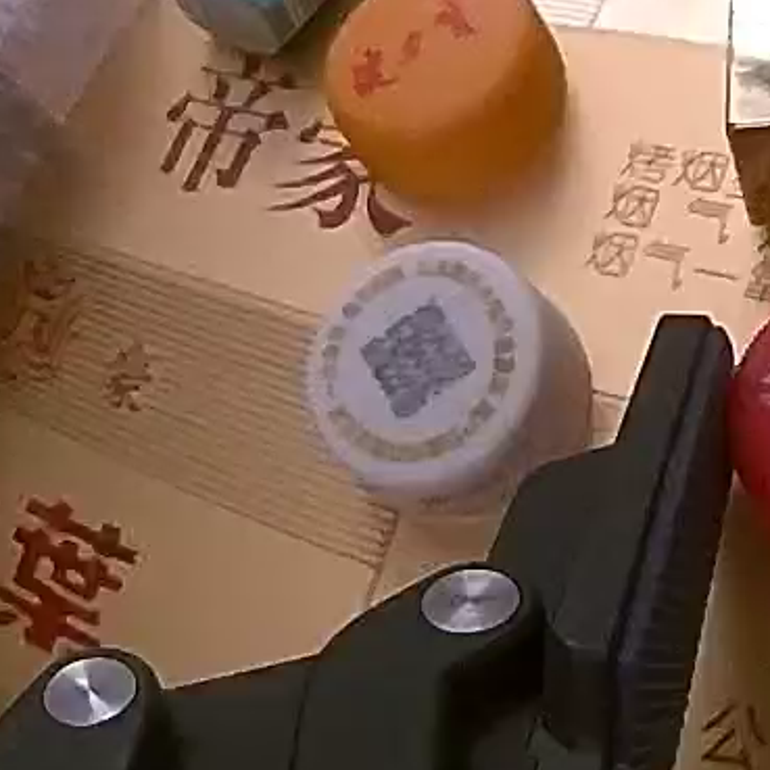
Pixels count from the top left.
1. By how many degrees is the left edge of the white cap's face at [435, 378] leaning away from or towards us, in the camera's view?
away by 26°
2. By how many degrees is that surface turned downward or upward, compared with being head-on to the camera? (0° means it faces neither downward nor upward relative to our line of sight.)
up by 20°
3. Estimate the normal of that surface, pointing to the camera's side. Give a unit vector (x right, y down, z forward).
(-0.45, -0.31, -0.84)
